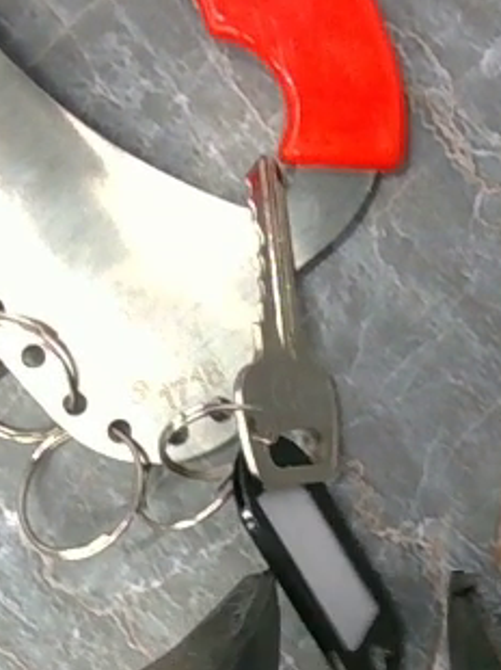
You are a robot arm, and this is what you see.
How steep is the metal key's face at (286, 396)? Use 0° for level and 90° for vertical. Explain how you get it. Normal (right, down, forward): [0.44, -0.22, -0.87]
Up: [-0.15, -0.02, -0.99]
Result: 37°.
